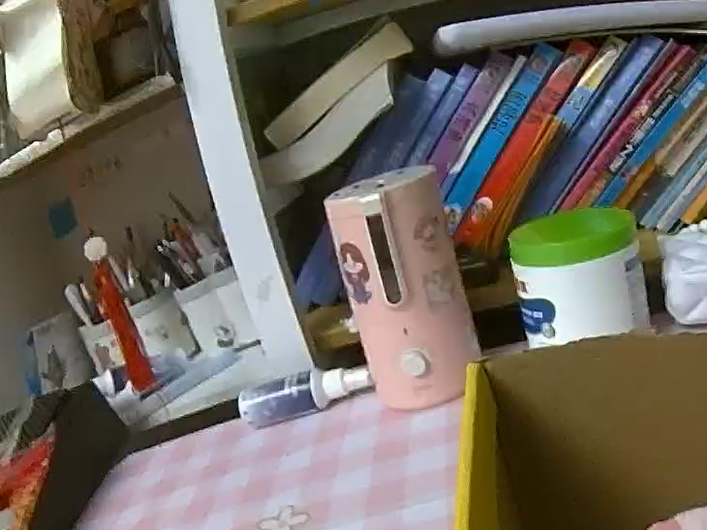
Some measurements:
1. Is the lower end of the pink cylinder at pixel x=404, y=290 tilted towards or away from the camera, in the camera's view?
Away.
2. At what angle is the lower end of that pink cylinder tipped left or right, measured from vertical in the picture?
14° right.
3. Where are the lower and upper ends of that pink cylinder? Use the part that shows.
x=435, y=405 and x=379, y=175
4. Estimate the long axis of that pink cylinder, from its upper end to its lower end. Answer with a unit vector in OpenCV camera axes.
[0.27, 0.94, 0.23]
